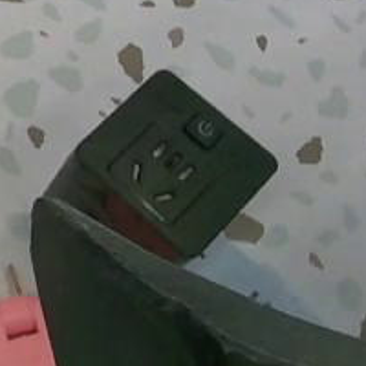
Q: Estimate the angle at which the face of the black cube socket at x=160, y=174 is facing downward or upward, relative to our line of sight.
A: upward by 23 degrees
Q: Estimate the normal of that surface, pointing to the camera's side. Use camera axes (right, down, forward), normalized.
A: x=0.38, y=-0.36, z=-0.85
